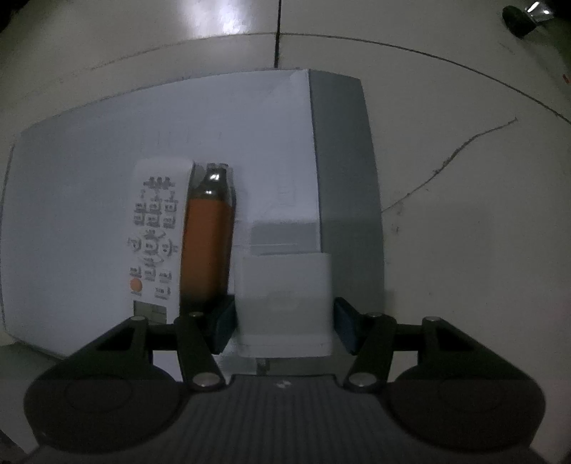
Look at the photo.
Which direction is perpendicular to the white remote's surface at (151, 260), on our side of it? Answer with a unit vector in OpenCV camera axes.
[-0.04, -0.04, -1.00]
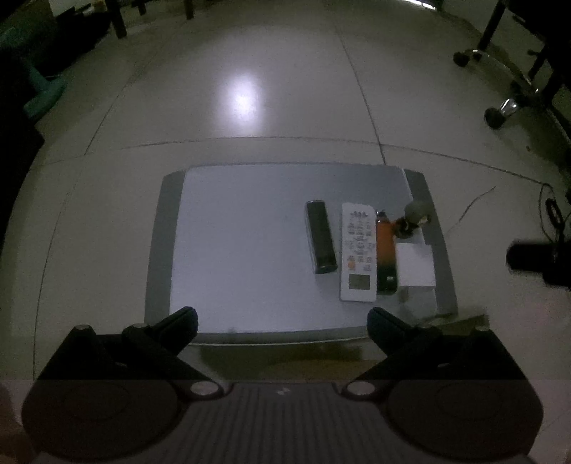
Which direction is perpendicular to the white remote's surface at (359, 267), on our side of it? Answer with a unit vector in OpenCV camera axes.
[-0.03, -0.35, -0.94]
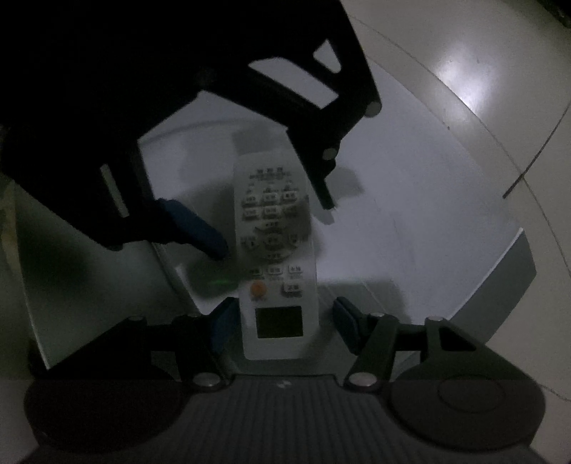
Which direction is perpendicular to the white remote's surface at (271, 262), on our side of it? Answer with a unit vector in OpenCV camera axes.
[-0.05, -0.22, -0.97]
